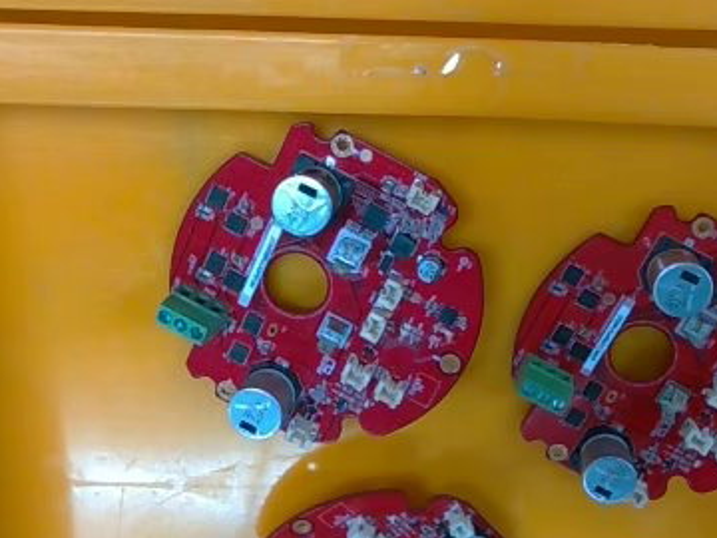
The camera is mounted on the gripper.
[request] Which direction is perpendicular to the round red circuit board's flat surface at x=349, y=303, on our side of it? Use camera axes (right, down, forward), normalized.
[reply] [-0.18, 0.30, -0.94]
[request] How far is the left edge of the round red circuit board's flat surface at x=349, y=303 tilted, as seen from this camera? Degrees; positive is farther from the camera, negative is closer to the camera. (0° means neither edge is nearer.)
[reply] 12
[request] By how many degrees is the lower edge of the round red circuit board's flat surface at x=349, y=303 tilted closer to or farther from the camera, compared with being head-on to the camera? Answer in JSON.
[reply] {"direction": "farther", "degrees": 21}
